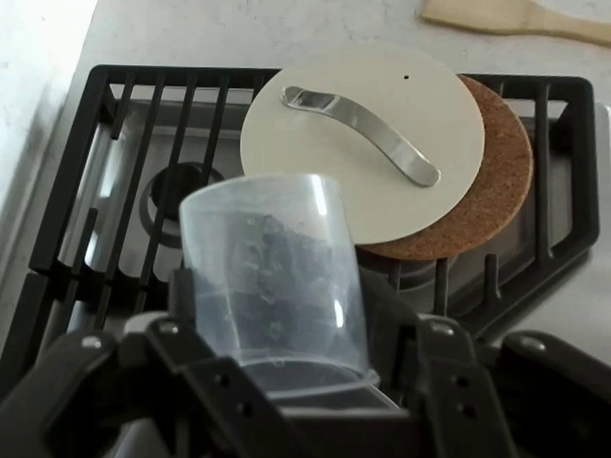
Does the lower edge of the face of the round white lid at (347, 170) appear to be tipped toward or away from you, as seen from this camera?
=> toward
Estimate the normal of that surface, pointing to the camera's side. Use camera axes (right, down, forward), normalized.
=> x=-0.01, y=-0.37, z=-0.93
